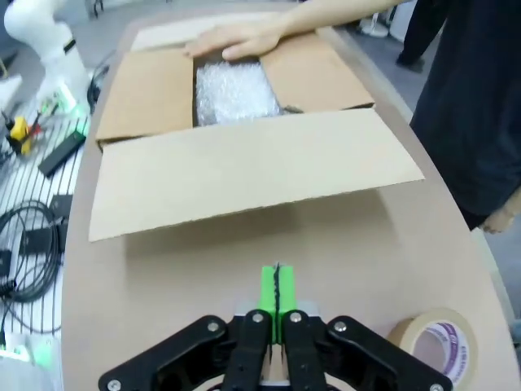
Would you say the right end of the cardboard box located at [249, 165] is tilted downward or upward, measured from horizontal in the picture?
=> up
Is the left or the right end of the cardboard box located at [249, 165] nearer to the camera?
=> left
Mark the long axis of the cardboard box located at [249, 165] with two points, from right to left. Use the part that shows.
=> [420, 140] and [80, 200]
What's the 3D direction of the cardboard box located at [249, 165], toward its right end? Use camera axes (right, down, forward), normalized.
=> [0.97, -0.18, 0.14]
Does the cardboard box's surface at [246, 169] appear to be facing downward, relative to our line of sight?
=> no
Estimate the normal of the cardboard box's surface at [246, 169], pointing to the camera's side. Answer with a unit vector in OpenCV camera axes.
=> [-0.01, -0.63, -0.78]
